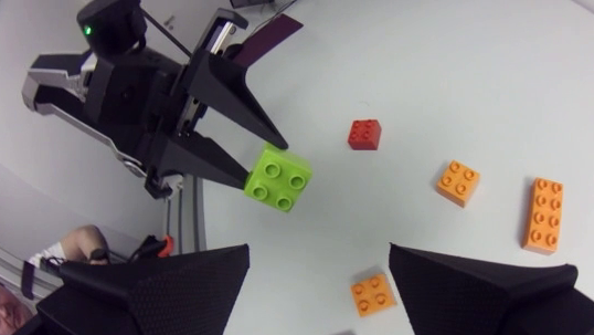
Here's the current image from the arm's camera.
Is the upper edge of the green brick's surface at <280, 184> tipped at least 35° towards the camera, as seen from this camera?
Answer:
nope
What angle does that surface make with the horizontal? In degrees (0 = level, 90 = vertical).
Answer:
65°
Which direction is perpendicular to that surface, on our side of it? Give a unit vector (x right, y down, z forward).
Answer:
(0.05, 0.38, -0.92)
